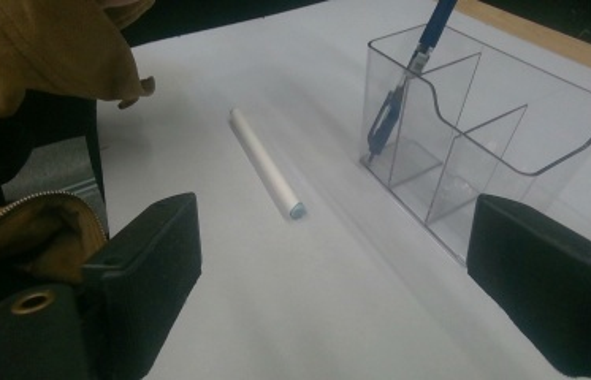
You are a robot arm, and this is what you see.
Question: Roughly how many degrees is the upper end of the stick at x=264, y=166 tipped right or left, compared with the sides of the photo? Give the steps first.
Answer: Ends: upper x=230, y=110; lower x=297, y=220
Result: left by 32°

